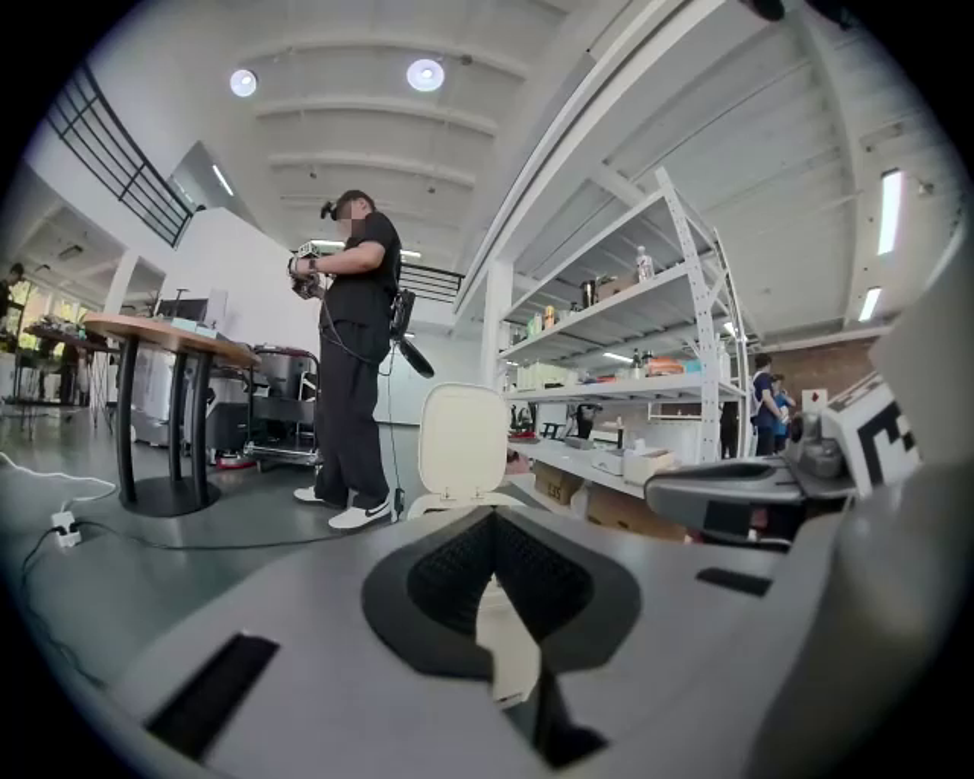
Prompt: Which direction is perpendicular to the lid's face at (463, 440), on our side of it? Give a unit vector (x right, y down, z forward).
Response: [0.29, -0.17, -0.94]

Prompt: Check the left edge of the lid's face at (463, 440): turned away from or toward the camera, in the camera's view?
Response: toward

